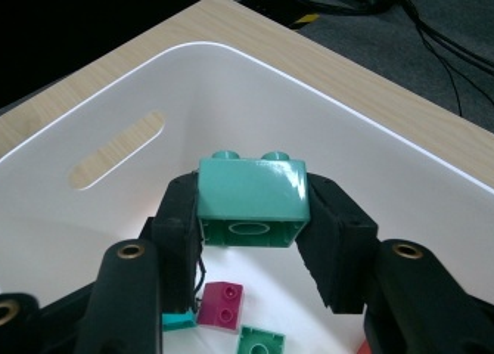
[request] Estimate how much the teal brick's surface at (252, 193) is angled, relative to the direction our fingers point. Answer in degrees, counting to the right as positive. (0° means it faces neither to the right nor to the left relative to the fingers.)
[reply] -3
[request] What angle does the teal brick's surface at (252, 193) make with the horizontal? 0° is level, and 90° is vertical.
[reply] 9°.
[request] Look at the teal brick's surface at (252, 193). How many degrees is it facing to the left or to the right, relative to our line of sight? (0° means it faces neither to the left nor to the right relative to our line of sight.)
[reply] Right by 4°.
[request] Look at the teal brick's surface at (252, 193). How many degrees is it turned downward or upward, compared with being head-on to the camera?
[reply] Up by 21°.
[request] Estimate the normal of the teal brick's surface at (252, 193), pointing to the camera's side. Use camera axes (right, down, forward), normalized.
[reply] (0.05, -0.41, -0.91)
